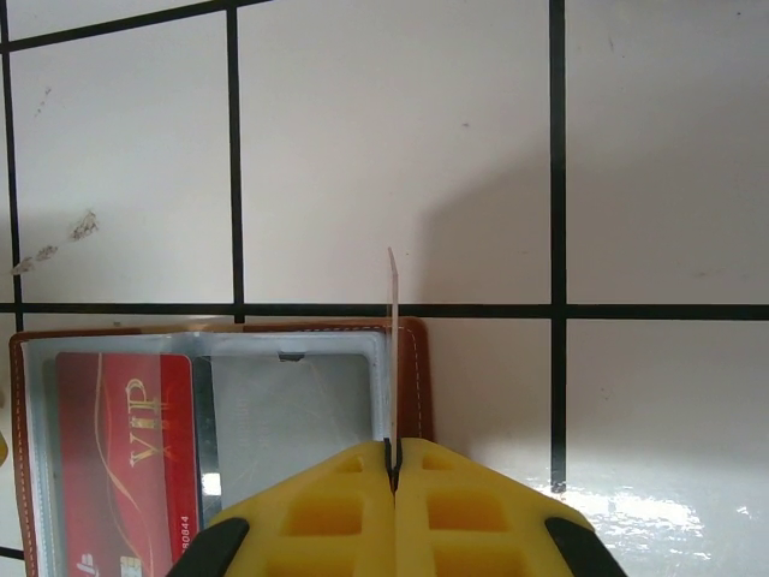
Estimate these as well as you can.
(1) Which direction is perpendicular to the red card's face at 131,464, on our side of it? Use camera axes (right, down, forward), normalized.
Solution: (-0.28, 0.04, -0.96)
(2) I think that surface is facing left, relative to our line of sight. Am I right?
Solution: yes
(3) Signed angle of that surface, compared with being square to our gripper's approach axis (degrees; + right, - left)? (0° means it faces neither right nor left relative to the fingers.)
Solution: -17
